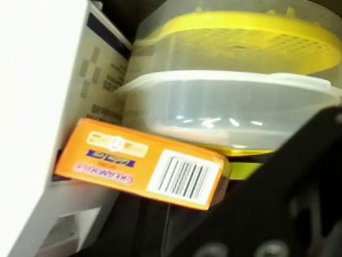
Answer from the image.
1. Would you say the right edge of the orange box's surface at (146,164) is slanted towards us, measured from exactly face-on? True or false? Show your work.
Normal (right, down, forward): x=-0.15, y=-0.12, z=-0.98
Result: true
